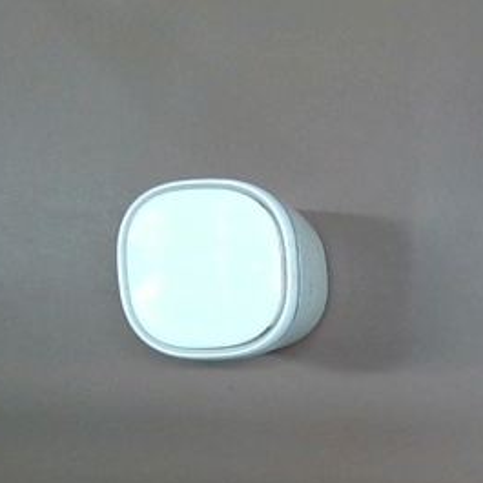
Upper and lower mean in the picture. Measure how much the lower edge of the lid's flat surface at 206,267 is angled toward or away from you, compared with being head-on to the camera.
4° toward me
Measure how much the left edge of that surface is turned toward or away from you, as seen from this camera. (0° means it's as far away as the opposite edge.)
21° away from me
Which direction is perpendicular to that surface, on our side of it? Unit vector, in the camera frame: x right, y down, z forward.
[-0.32, -0.11, -0.94]
